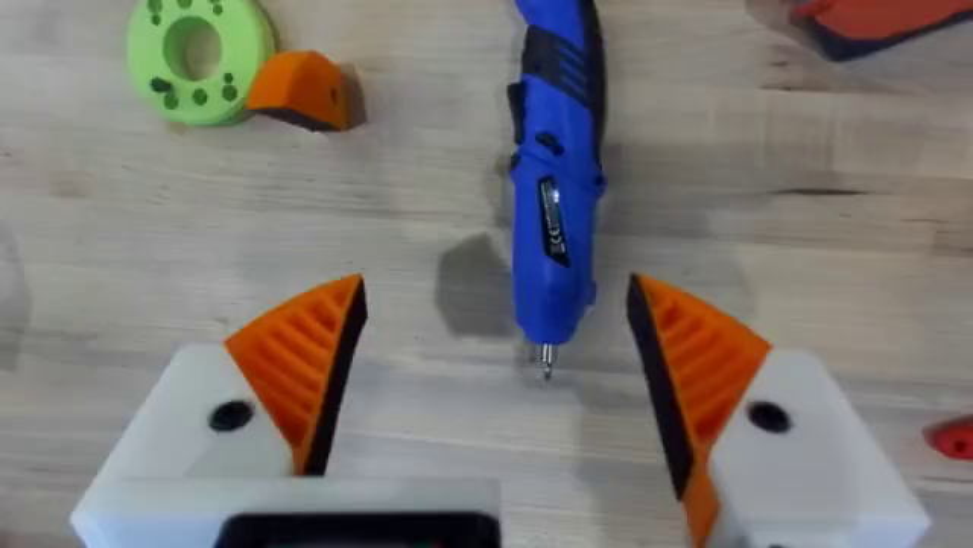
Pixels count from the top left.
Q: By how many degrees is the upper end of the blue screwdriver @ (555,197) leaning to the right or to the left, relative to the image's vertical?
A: 3° right
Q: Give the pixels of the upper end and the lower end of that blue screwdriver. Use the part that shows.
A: (565,0) and (545,378)
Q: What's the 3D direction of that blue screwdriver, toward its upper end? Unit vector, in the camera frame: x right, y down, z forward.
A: x=0.04, y=-0.99, z=-0.10
